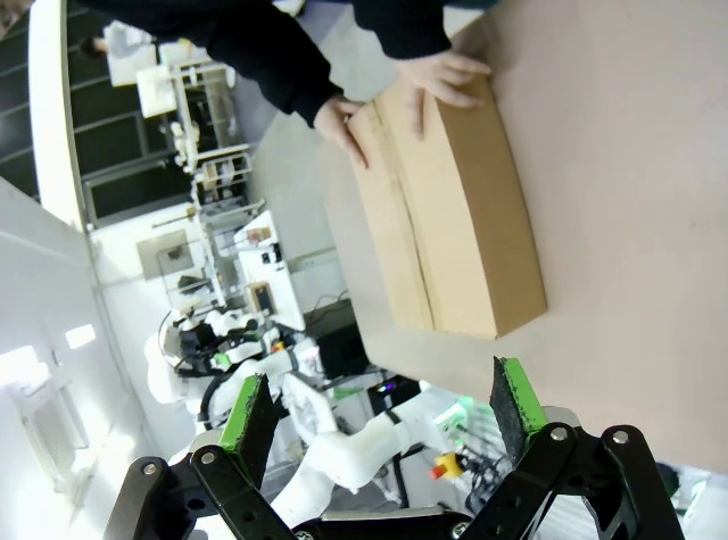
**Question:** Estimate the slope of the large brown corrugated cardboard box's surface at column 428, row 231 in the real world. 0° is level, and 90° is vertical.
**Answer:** 1°.

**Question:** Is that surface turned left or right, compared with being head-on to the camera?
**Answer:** Left.

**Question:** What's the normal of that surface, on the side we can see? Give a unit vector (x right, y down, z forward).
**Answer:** x=-0.86, y=0.28, z=-0.43

